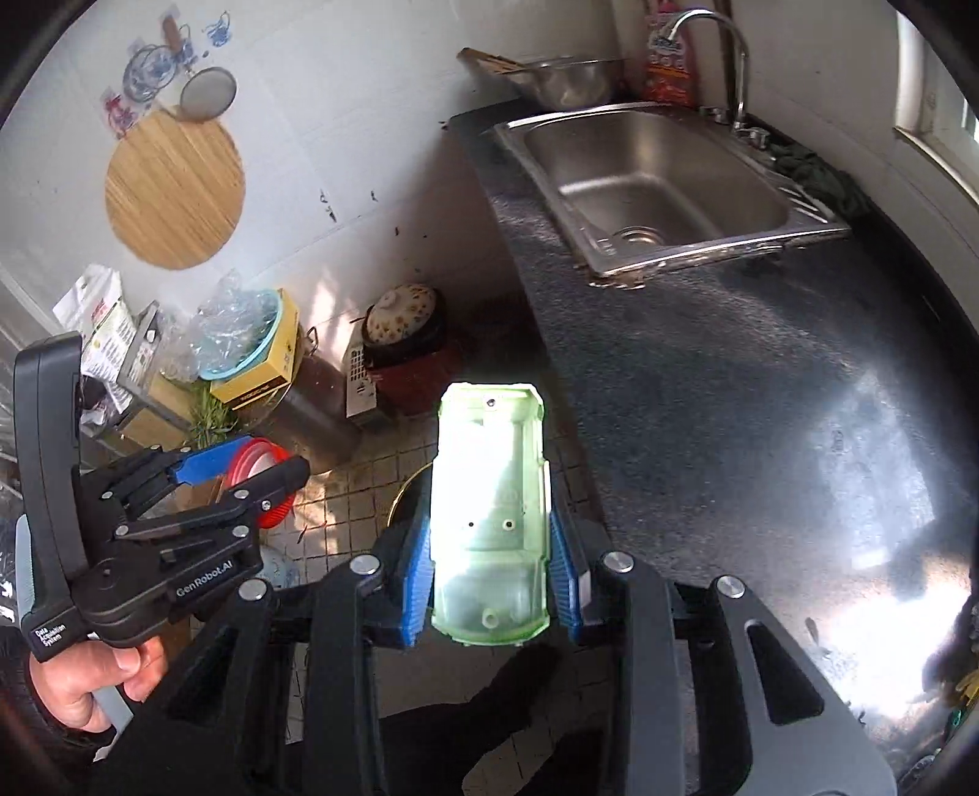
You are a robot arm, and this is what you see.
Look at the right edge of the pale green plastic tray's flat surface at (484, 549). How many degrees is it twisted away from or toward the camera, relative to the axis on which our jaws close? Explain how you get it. Normal (right, down, forward): [-0.06, -0.46, -0.89]
Line between the fingertips: [1.00, 0.00, -0.01]
Result: Toward by 3°
